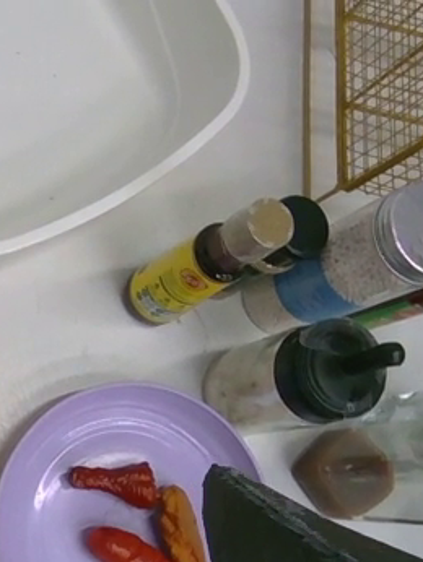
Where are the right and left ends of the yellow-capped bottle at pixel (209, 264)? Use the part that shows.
(293, 216) and (131, 308)

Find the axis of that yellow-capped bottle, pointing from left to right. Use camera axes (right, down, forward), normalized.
[0.56, -0.30, -0.77]

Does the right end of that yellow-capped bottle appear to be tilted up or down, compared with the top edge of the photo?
Up

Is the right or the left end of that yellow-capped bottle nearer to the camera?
Right

